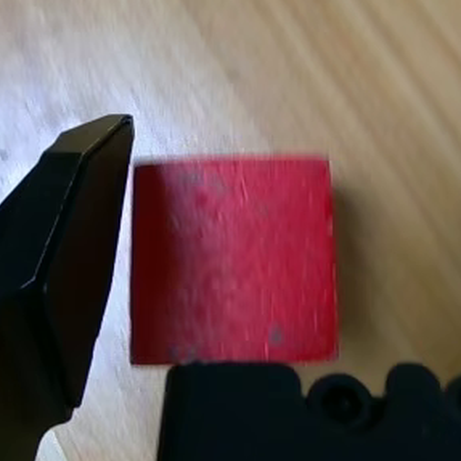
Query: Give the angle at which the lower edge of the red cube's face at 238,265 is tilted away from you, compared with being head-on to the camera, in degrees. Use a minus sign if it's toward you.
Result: -2
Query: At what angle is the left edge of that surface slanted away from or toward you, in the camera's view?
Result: Away from me by 5 degrees.
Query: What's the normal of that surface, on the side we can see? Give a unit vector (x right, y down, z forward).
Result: (-0.11, -0.08, -0.99)
